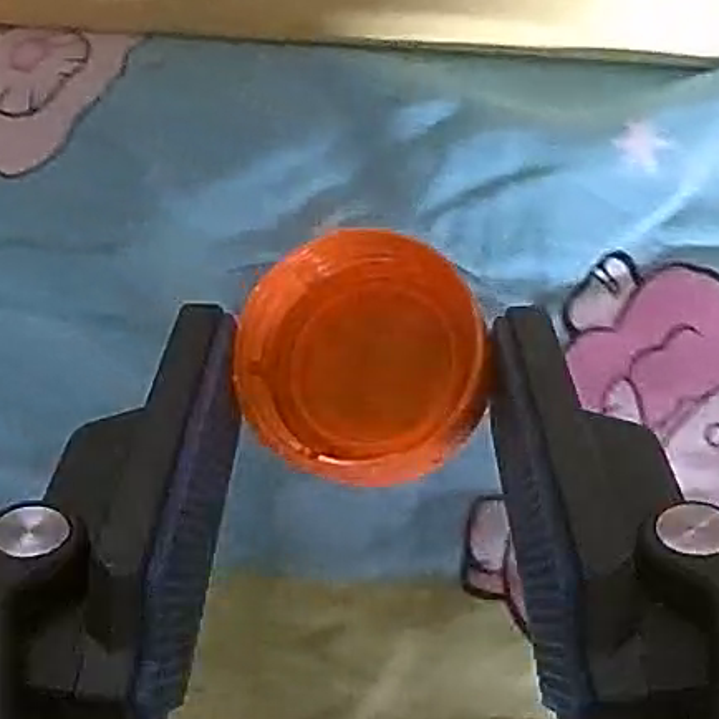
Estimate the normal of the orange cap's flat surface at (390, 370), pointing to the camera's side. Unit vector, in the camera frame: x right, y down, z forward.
[-0.26, -0.16, -0.95]

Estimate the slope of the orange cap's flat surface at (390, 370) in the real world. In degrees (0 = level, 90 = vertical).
15 degrees

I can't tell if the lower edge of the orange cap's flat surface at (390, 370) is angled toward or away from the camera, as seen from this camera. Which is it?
toward the camera

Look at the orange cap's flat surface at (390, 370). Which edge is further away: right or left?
the left edge

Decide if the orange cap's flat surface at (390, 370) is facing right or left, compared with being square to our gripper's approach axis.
left

